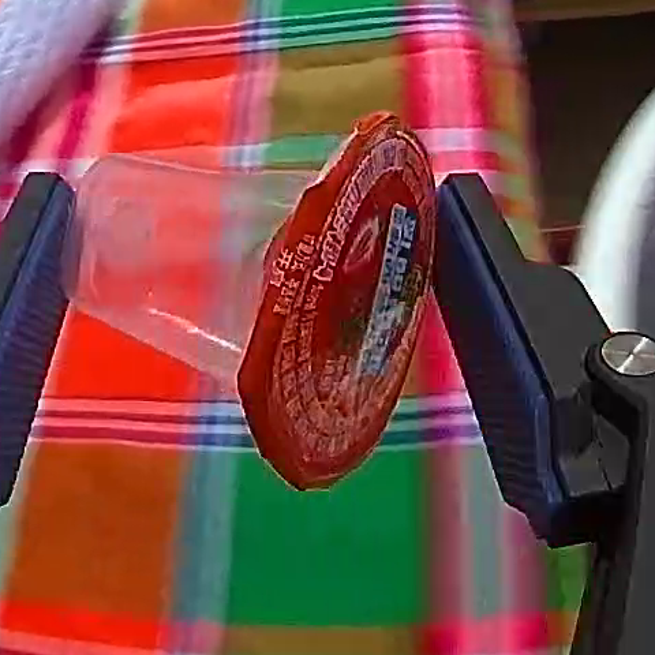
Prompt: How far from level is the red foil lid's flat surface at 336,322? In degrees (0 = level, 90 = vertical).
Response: 77°

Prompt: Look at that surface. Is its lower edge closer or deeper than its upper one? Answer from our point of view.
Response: deeper

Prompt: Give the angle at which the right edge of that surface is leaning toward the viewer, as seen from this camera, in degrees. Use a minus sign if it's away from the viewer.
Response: -59

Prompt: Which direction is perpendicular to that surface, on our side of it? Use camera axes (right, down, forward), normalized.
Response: x=0.83, y=0.25, z=-0.50

